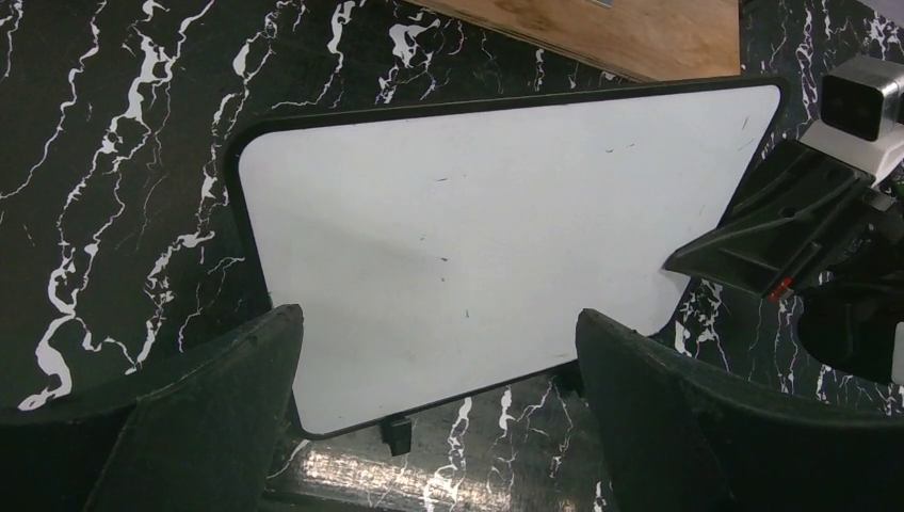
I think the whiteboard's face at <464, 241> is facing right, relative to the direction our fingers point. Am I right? yep
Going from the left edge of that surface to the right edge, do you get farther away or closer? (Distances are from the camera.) farther away
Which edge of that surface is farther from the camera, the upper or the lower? the lower edge
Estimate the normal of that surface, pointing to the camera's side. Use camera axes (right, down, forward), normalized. x=0.38, y=0.60, z=-0.71
